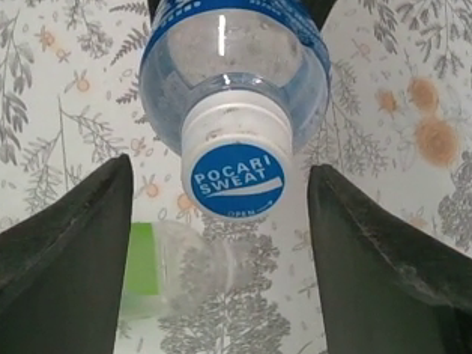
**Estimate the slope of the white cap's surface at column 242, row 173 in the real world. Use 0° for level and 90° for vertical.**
52 deg

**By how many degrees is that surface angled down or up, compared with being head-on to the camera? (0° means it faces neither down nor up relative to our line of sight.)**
Down by 37 deg

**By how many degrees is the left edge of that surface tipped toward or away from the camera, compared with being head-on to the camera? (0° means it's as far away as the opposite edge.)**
Toward the camera by 1 deg

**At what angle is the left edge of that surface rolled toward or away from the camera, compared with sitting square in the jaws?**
Away from the camera by 1 deg

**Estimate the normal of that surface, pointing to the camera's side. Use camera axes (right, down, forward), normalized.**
(0.00, 0.60, -0.80)

